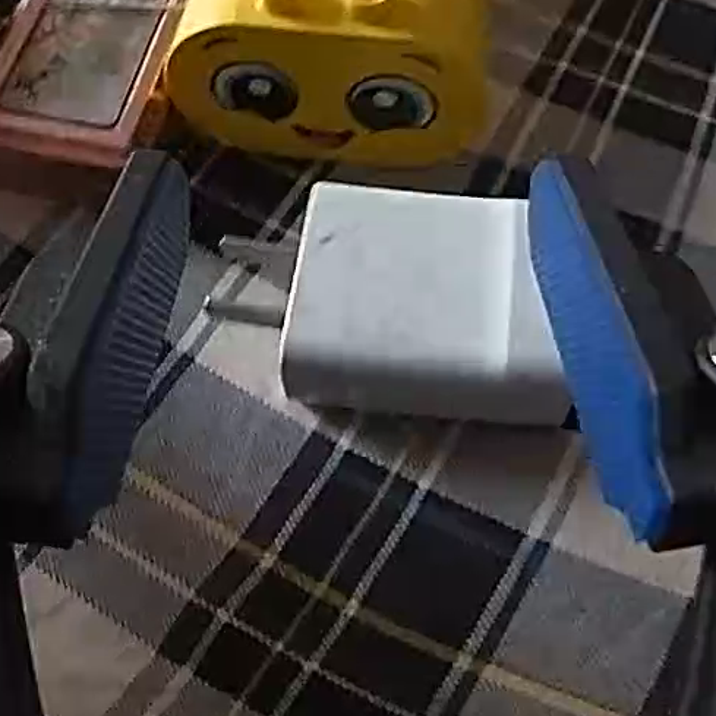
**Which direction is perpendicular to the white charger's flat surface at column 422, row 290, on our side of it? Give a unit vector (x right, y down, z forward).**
[-0.03, -0.39, -0.92]

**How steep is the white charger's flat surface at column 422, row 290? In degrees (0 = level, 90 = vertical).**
2°

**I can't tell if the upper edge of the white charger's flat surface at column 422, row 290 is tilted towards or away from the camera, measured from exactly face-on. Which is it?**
away from the camera

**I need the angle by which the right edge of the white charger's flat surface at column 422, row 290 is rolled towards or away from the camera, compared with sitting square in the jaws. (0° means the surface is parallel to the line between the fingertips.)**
2° towards the camera

